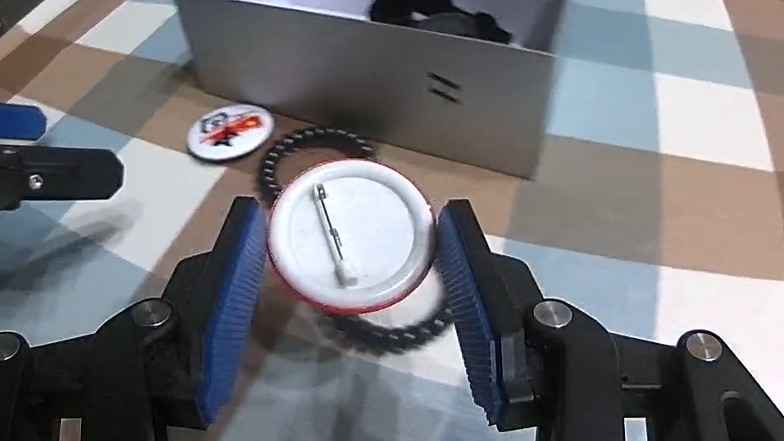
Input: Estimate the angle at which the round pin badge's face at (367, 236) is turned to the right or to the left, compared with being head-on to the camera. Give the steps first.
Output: Normal (right, down, forward): x=0.04, y=-0.37, z=-0.93
Result: 0 degrees
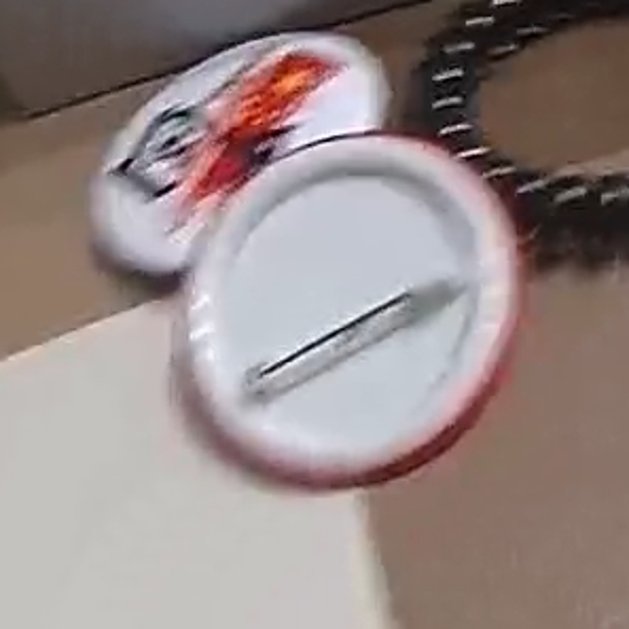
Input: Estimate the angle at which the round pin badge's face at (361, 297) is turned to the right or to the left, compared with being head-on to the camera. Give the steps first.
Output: Normal (right, down, forward): x=-0.32, y=-0.35, z=-0.88
Result: left by 18 degrees
